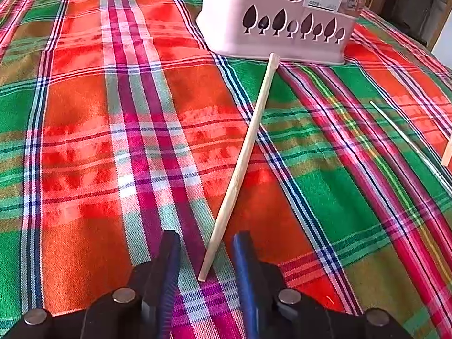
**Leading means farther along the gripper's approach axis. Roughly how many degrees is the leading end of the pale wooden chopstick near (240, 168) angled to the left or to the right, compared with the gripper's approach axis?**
22° right.

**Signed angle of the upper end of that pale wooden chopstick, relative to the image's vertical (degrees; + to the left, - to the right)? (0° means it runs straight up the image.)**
-18

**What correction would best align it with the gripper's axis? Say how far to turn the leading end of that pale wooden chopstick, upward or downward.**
Turn it 35° down.

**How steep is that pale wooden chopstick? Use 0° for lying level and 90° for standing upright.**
2°.

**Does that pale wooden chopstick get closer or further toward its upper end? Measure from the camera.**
Further.

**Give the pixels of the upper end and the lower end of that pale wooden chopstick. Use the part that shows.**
(275, 53) and (201, 281)

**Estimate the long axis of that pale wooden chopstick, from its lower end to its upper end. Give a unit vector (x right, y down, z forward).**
x=0.27, y=-0.74, z=0.61

